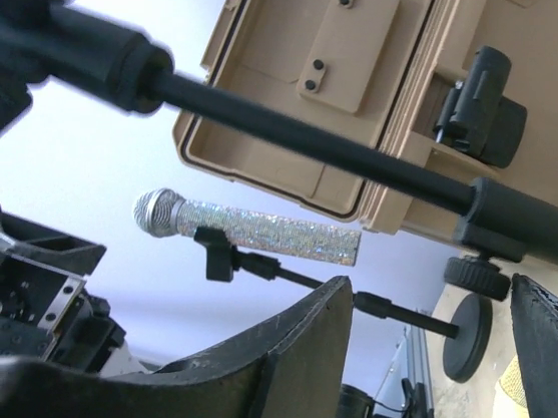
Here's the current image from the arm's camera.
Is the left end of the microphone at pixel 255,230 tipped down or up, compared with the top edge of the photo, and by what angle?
12 deg up
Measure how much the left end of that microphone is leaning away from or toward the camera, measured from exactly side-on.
16 deg away
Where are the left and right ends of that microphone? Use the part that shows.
134,205 and 357,251
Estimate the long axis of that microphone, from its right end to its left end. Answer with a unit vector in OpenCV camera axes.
x=-0.95, y=-0.20, z=0.23
